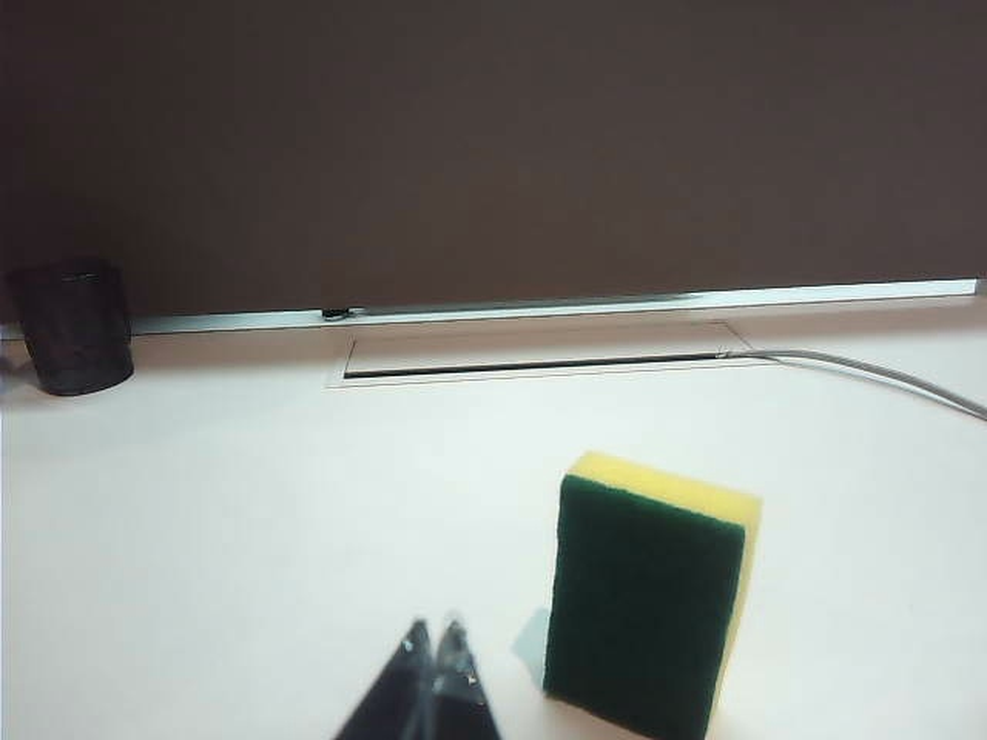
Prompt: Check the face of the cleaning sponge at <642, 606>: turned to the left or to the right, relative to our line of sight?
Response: Left

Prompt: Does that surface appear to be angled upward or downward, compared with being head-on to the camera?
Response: Down

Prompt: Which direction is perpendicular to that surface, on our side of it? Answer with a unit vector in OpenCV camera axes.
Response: [-0.48, 0.25, -0.84]

